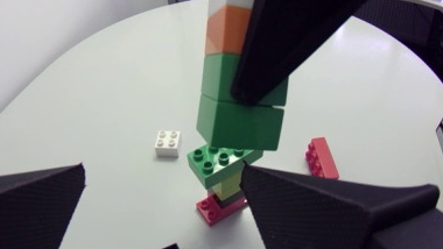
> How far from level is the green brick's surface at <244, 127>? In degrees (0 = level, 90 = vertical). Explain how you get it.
Normal (right, down, forward): (0.27, 0.22, -0.94)
Up: (-0.03, -0.69, -0.72)
Result: 59 degrees
